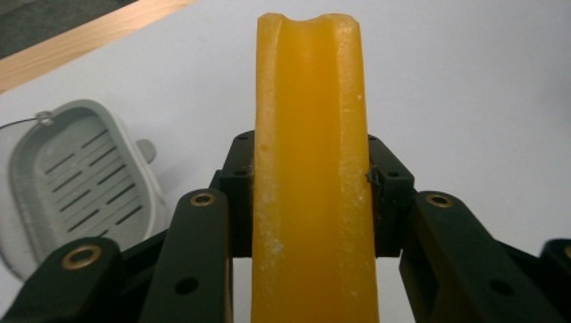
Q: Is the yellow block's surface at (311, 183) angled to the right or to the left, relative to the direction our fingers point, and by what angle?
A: right by 1°
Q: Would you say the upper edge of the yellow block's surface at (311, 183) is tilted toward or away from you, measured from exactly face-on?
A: away
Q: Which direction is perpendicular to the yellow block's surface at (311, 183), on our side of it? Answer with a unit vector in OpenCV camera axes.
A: (0.01, -0.24, -0.97)
